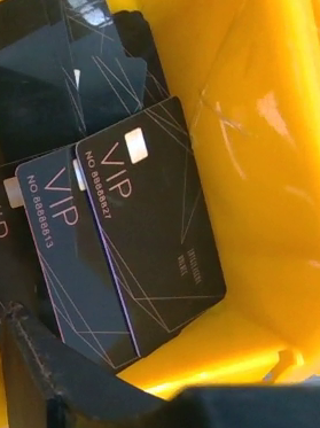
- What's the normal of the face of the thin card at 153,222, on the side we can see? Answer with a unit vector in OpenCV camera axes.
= x=0.69, y=-0.10, z=-0.71
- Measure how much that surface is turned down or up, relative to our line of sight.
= 7° up
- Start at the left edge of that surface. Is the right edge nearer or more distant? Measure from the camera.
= More distant
